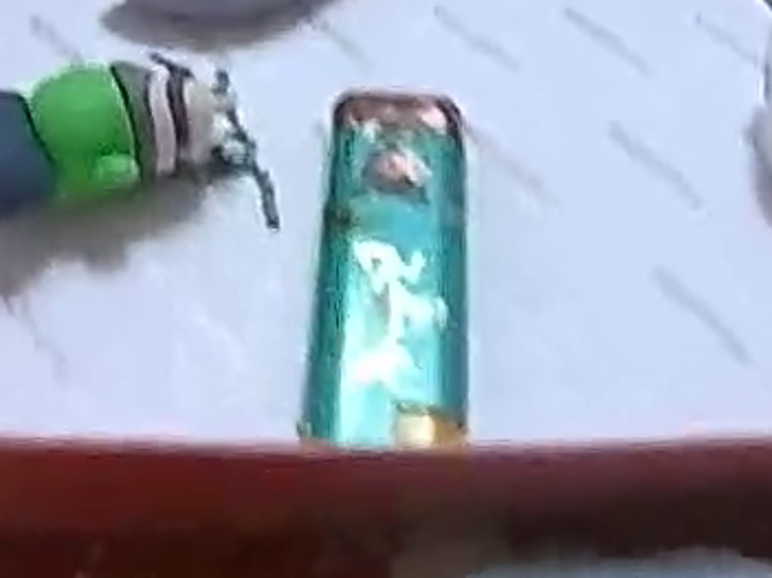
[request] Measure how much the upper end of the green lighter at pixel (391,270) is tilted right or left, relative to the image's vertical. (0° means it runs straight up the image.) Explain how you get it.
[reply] Ends: upper (395,93); lower (386,447)
Result: 1 degree right
